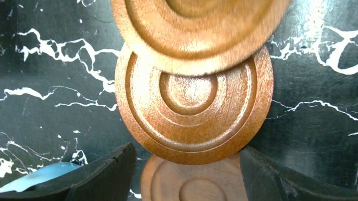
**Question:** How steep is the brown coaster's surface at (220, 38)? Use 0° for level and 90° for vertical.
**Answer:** 13°

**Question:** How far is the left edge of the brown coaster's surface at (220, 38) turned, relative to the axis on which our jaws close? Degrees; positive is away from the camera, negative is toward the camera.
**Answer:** 17

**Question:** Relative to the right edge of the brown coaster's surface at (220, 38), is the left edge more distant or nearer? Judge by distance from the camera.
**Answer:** more distant

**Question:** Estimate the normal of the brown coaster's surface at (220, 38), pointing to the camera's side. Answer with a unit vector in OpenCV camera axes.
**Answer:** (-0.35, -0.05, -0.94)

